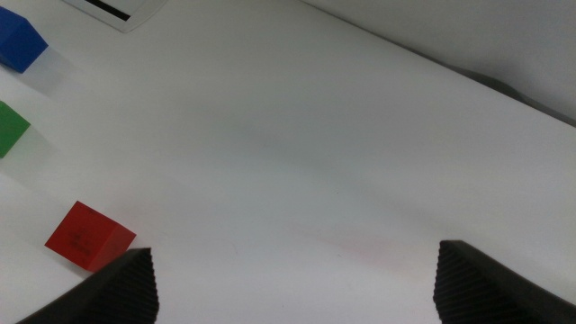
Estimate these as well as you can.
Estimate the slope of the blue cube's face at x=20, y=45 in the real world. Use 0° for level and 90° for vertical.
89°

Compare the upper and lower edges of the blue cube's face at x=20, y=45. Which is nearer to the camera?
upper

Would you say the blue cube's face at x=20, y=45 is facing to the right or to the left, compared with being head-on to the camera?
right

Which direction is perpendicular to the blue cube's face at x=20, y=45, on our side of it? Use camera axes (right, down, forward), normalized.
x=0.88, y=0.45, z=-0.14

